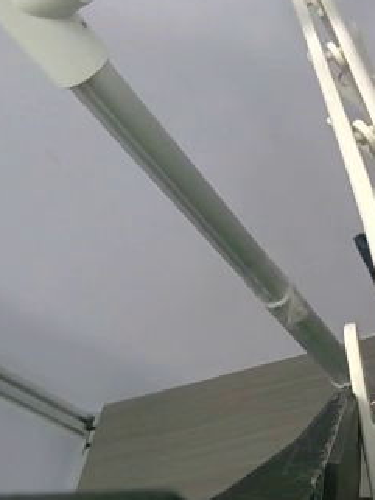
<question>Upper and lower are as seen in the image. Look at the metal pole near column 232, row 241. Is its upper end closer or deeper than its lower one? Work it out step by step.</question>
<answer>Ends: upper column 92, row 74; lower column 350, row 381
Axis, lower to upper (right, down, forward): [-0.56, -0.63, -0.54]
Result: Closer.</answer>
